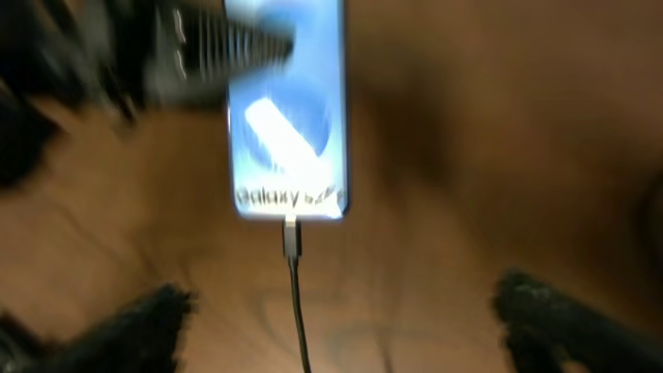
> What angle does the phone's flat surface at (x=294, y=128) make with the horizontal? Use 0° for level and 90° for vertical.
27 deg
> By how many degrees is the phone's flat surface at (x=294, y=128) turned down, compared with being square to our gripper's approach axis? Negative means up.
-21
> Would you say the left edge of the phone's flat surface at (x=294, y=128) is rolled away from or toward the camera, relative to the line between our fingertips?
away
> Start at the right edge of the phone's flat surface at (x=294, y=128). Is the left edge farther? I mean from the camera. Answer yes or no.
yes
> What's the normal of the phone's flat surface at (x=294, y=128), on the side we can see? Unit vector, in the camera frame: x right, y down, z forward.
x=-0.23, y=0.06, z=-0.97
